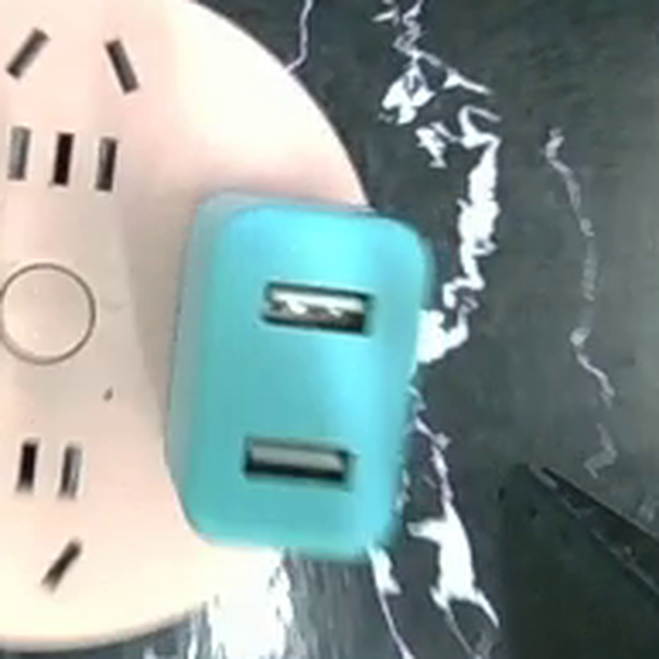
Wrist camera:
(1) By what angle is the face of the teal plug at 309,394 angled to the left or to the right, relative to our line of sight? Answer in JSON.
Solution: {"direction": "right", "degrees": 10}
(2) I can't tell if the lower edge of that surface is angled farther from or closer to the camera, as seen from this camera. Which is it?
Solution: Farther.
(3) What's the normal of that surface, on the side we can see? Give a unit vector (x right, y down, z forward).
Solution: (0.19, 0.11, -0.98)
